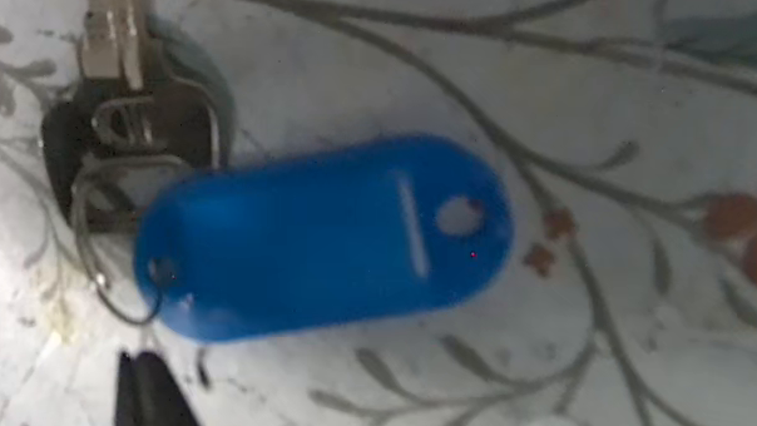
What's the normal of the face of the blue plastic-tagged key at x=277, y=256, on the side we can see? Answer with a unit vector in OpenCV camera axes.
[0.19, 0.38, -0.90]
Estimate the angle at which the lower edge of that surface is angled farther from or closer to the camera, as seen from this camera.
25 deg farther
